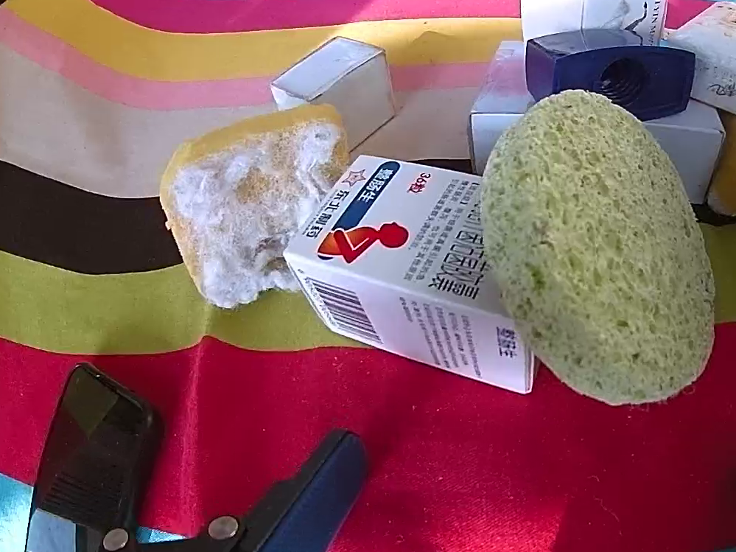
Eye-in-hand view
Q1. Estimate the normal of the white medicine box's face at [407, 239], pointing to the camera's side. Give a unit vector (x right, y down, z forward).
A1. (-0.26, -0.59, -0.76)

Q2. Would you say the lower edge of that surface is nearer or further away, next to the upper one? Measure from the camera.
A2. Nearer

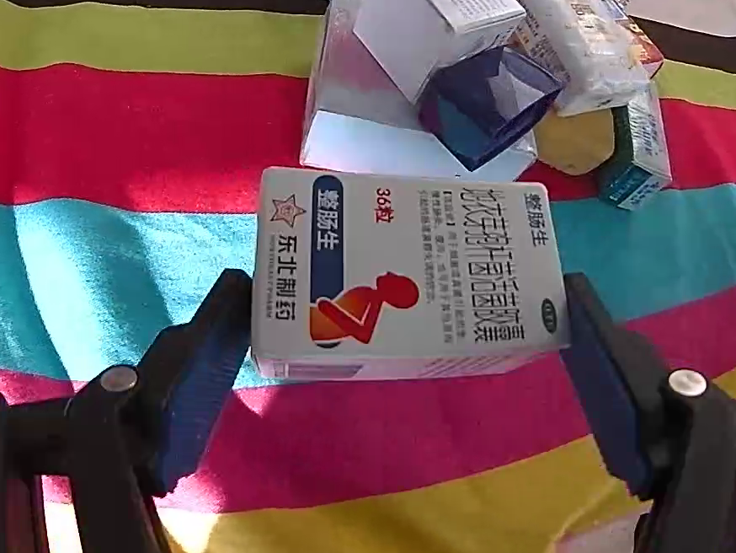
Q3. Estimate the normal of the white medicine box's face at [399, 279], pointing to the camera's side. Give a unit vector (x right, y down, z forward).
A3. (0.12, -0.26, -0.96)

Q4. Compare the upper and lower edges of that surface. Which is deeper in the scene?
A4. Upper

